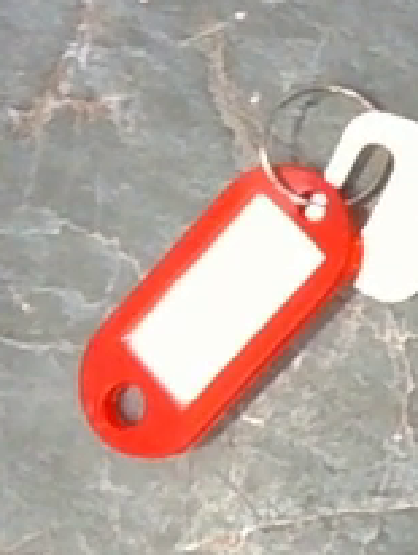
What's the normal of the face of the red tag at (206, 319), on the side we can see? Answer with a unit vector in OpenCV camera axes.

(-0.47, -0.08, -0.88)

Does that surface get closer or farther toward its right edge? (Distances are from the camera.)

closer

